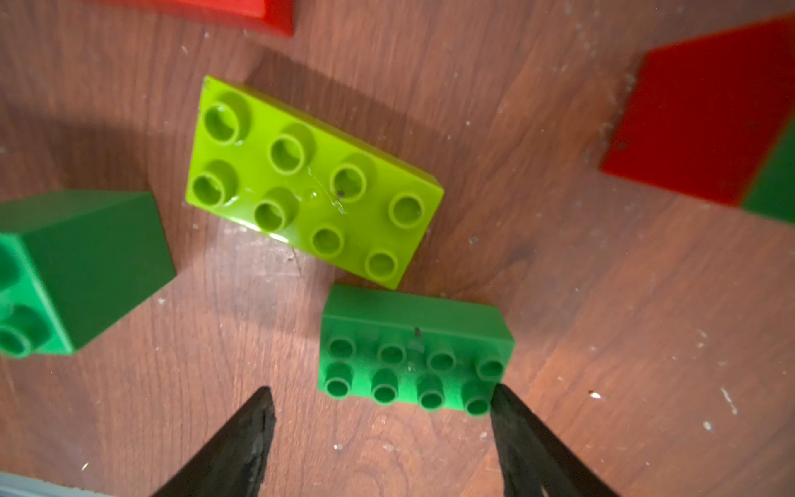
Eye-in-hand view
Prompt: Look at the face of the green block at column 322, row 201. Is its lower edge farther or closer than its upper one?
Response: farther

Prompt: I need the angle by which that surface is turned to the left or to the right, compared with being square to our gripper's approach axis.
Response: 1° left

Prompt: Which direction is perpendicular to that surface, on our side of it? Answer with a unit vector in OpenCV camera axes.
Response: x=0.02, y=0.39, z=-0.92

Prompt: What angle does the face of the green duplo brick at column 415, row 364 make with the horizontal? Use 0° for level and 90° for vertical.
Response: 2°

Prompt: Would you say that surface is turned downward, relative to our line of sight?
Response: yep

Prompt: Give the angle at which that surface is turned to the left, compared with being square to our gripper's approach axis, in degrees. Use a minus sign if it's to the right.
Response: 1

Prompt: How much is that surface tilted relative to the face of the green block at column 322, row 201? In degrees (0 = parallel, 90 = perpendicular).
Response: 1°

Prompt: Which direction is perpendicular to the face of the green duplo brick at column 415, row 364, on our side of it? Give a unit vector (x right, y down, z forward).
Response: x=0.01, y=0.37, z=-0.93

